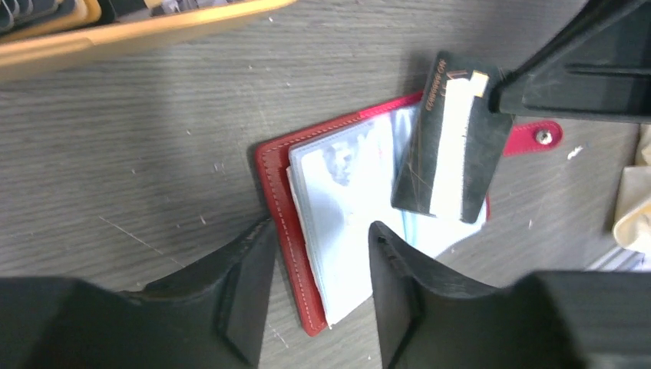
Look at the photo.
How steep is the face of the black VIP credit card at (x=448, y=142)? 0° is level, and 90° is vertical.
31 degrees
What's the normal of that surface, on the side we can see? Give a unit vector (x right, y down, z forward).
x=0.04, y=0.18, z=-0.98
